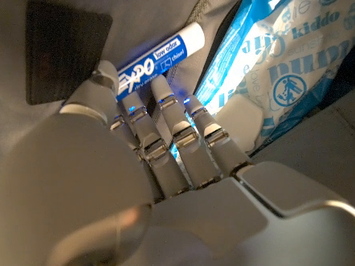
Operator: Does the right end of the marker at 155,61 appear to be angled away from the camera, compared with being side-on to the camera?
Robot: Yes
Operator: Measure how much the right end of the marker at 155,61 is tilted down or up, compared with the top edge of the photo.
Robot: Up by 35°
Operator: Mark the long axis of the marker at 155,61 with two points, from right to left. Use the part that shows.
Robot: 201,29 and 112,91
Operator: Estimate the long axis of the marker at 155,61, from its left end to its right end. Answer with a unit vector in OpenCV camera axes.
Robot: x=0.82, y=-0.55, z=0.17
